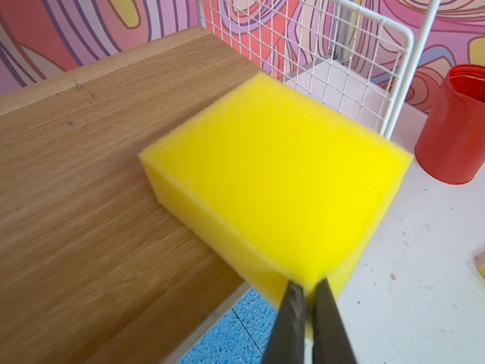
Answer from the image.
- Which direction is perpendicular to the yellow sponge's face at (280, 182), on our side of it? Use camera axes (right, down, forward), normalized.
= (-0.11, -0.61, -0.78)
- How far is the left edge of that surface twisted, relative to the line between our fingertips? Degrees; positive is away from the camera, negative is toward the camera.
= -2
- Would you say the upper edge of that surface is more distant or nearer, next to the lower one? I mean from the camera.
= More distant.
